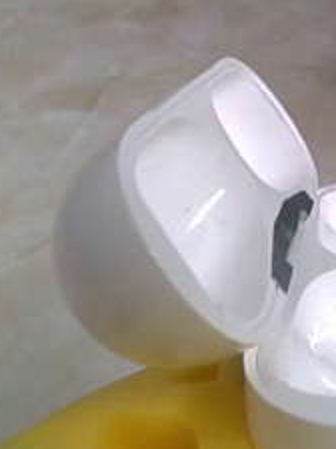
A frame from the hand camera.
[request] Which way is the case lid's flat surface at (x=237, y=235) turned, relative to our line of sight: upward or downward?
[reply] up
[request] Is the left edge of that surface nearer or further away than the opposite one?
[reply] nearer
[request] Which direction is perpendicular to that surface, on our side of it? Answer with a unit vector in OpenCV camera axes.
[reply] x=0.76, y=-0.49, z=-0.42
